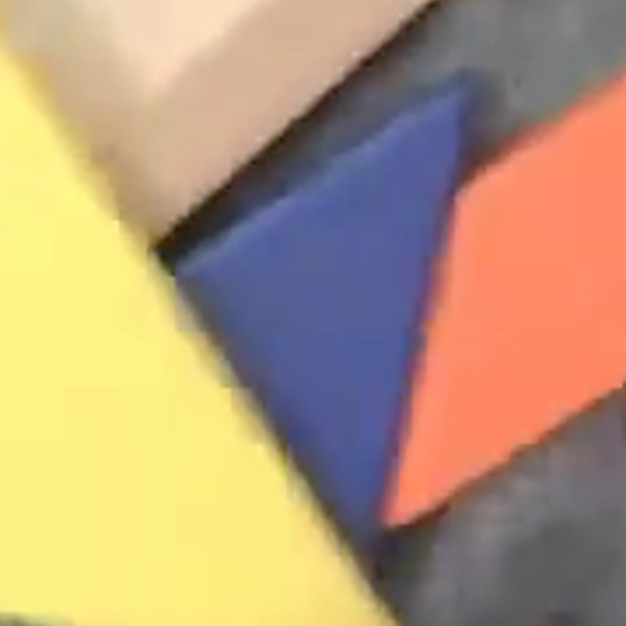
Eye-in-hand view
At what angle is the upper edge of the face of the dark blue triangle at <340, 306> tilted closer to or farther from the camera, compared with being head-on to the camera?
3° closer.

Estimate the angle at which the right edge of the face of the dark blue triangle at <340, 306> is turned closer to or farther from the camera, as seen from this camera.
6° farther.

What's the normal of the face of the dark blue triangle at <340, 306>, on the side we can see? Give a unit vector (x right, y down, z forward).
[0.09, 0.06, -0.99]

